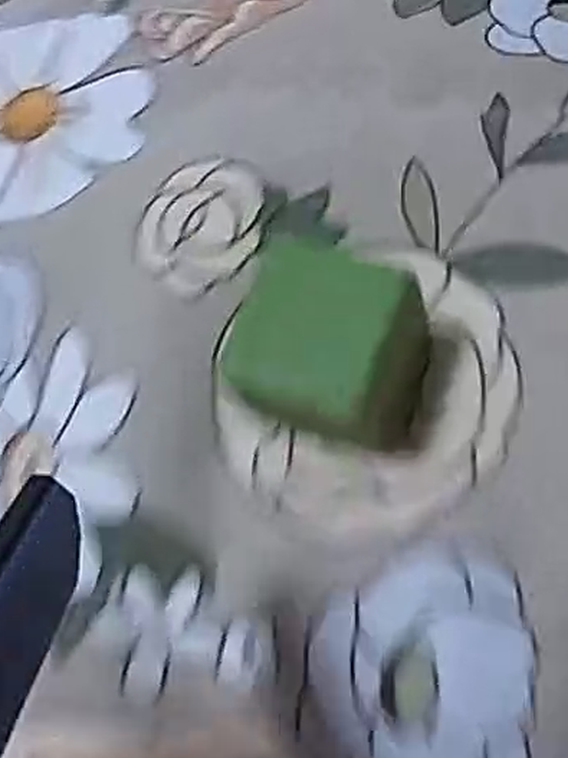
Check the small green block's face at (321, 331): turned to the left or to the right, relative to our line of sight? to the left
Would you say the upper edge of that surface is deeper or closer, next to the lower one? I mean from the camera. deeper
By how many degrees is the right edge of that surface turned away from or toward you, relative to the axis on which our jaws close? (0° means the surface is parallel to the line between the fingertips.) 10 deg toward me
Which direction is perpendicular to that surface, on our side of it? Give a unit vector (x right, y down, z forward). [-0.23, -0.35, -0.91]
